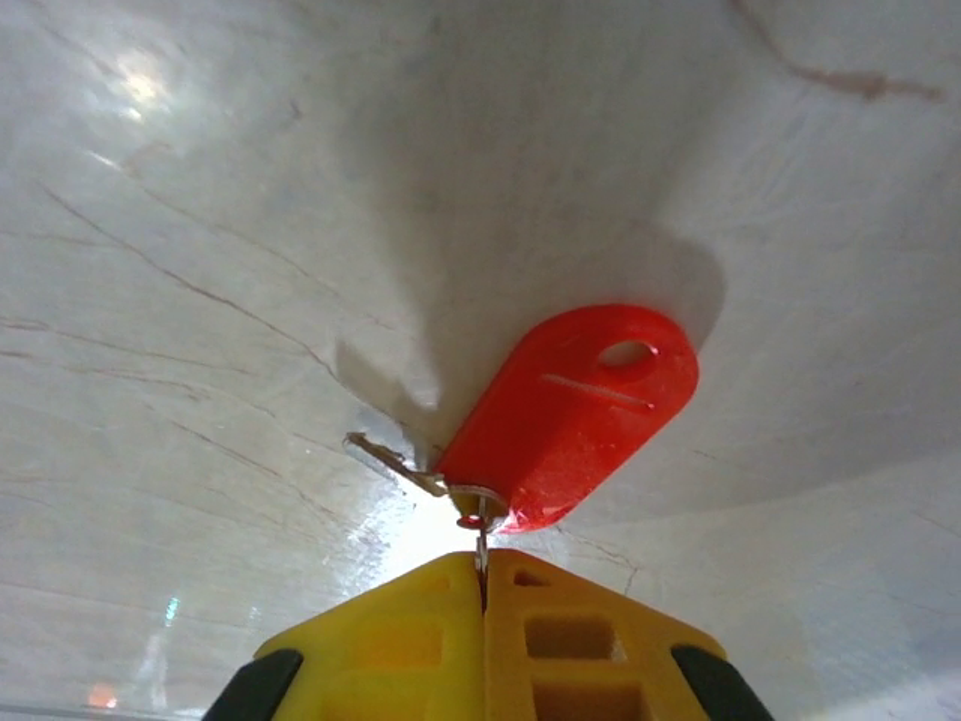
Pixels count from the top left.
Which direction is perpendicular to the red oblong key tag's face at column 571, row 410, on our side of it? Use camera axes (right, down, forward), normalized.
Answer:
x=0.00, y=0.71, z=-0.70
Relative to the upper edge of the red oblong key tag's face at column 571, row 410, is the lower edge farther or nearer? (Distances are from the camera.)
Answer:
farther
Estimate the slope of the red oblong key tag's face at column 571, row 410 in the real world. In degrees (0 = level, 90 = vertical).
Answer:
2°
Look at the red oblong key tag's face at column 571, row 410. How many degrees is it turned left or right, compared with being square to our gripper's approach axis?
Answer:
left by 1°
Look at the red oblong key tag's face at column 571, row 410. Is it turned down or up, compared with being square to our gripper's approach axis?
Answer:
down
